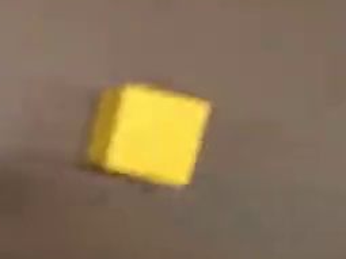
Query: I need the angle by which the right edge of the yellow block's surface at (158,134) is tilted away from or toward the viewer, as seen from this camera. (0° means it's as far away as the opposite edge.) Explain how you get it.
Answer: Normal (right, down, forward): x=0.38, y=0.05, z=-0.93
Result: 21 degrees away
